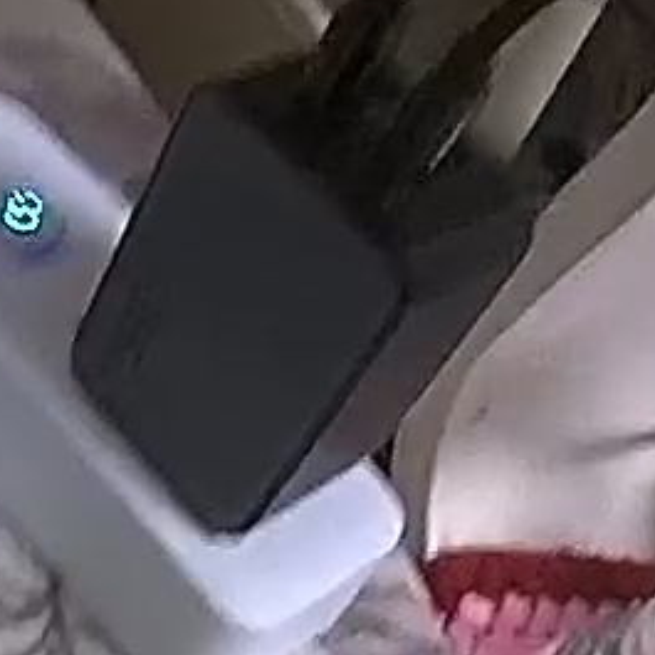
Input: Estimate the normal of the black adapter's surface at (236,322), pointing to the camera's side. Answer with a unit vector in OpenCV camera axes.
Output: x=-0.57, y=0.35, z=-0.74
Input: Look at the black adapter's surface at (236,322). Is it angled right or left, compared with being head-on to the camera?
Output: left
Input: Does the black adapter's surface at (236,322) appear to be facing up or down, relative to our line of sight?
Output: down
